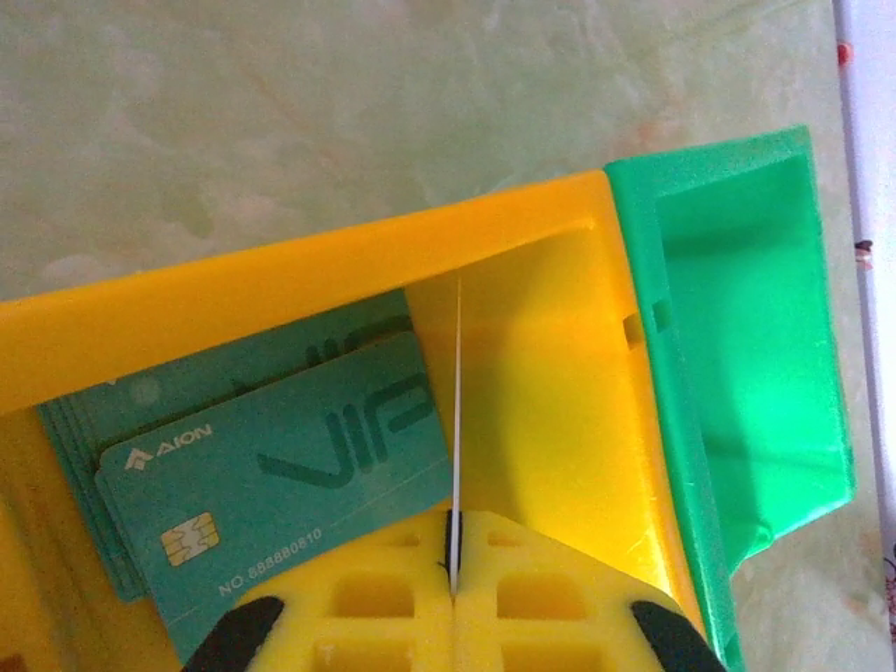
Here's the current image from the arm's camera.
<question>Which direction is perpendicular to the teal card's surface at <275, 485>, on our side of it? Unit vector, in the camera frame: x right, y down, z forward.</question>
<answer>[0.63, -0.01, -0.77]</answer>
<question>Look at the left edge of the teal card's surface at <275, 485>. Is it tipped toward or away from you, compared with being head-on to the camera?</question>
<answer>Toward</answer>
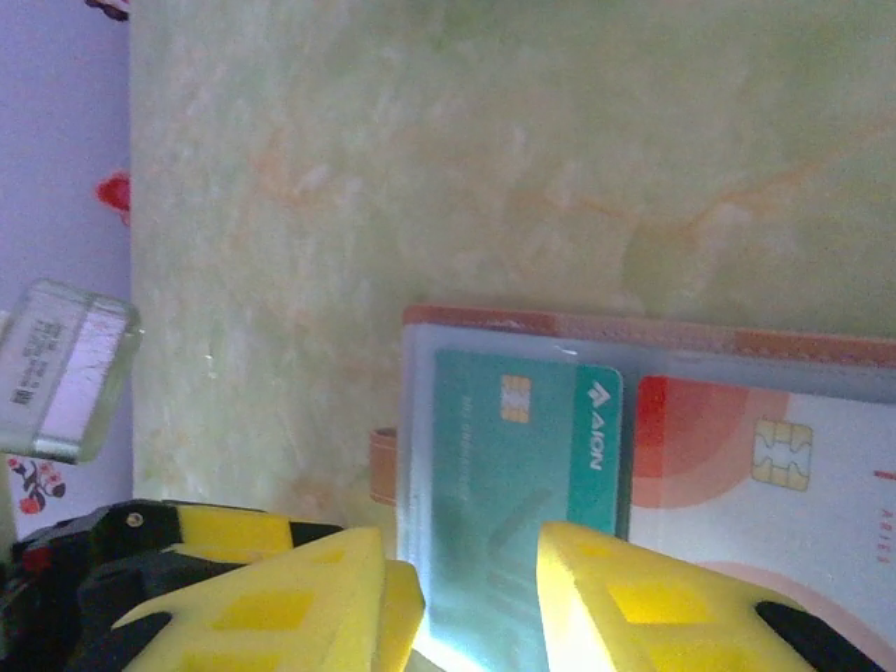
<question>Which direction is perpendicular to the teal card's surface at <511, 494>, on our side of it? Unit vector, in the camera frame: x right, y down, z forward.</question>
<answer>[-0.70, 0.03, -0.71]</answer>
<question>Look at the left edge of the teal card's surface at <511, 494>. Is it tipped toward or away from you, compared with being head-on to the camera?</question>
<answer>Away</answer>
